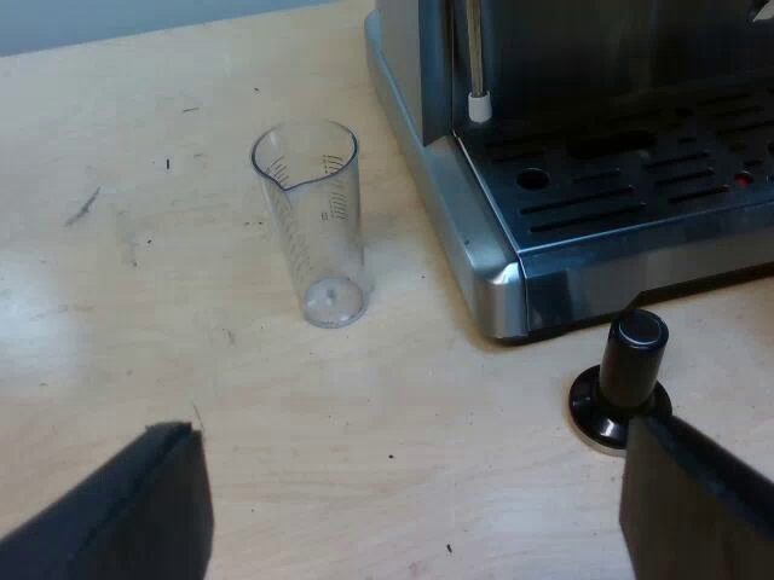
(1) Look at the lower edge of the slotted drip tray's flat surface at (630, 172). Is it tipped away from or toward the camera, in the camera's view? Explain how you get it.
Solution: Normal (right, down, forward): x=-0.05, y=-0.68, z=-0.73
Result: Toward
